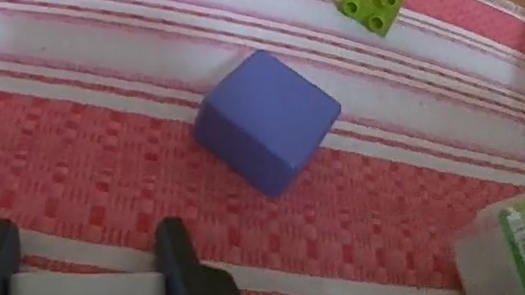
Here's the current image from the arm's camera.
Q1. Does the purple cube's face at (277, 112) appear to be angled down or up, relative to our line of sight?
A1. Up

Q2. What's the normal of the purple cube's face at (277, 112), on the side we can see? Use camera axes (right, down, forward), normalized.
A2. [0.33, -0.57, -0.75]

